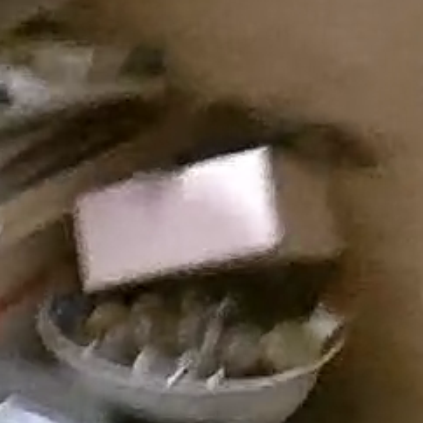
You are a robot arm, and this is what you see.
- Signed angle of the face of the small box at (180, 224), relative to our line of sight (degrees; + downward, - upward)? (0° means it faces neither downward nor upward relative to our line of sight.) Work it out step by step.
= Normal (right, down, forward): [-0.41, -0.02, -0.91]
Result: -1
